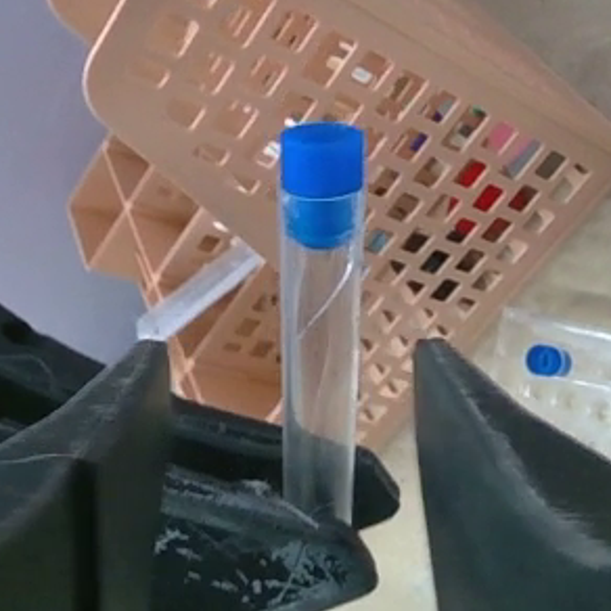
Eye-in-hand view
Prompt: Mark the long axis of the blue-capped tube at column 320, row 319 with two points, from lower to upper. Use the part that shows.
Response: column 317, row 519 and column 323, row 124

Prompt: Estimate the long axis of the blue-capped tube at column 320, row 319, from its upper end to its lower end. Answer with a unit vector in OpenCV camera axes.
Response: [-0.01, 0.87, 0.50]

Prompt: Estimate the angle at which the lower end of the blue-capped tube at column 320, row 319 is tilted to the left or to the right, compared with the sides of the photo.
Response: left by 1 degree

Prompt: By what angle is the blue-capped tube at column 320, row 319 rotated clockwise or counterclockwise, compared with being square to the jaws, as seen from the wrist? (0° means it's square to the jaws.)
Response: 0 degrees

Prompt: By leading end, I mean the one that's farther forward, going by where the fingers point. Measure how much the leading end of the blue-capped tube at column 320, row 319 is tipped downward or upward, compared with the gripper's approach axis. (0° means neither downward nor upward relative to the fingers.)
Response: up by 66 degrees

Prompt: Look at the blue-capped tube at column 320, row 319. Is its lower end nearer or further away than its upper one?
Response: further away

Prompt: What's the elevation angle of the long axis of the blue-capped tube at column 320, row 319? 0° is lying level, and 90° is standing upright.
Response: 30 degrees

